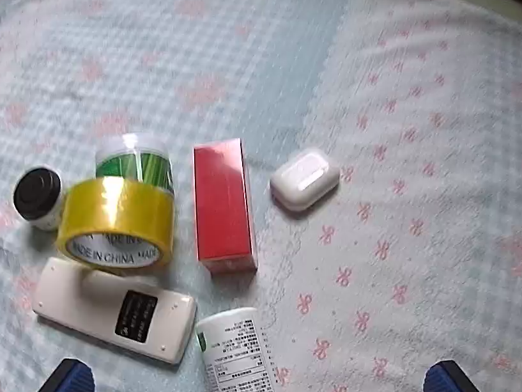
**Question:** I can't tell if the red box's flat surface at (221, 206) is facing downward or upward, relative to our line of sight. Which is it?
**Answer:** upward

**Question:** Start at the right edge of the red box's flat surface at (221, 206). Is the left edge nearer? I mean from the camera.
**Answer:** nope

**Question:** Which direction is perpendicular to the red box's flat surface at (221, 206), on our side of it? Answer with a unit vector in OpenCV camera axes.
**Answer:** (-0.11, -0.44, -0.89)

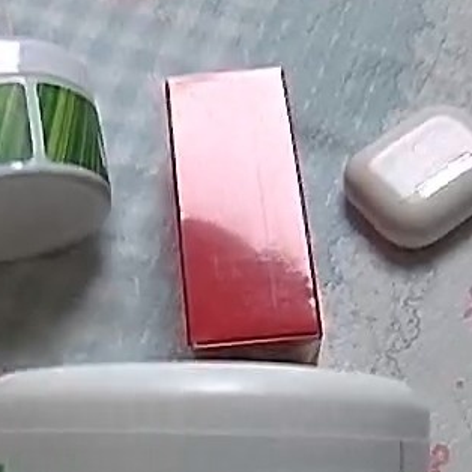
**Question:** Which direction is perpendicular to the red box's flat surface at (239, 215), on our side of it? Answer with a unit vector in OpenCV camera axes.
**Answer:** (-0.05, -0.46, -0.88)

